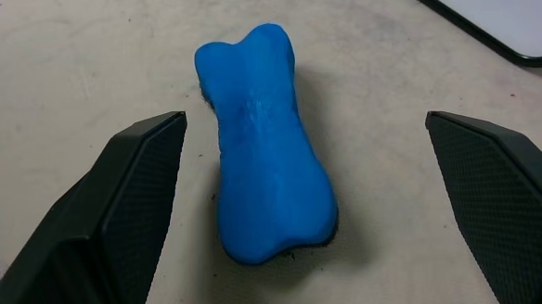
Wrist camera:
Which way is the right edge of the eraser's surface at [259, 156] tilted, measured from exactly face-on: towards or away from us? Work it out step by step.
Normal (right, down, forward): x=-0.27, y=-0.34, z=-0.90
Result: towards
